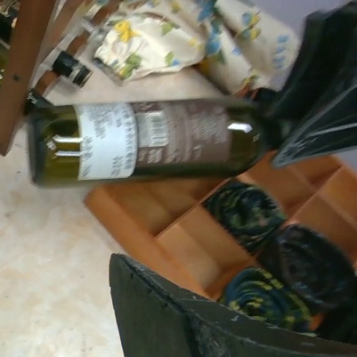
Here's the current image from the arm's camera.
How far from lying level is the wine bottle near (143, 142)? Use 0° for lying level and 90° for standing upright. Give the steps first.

Ends: right (284, 133); left (28, 150)
Axis, left to right (right, down, forward): [0.88, -0.06, 0.48]
Up: [0.52, -0.53, -0.67]
Result: 9 degrees.

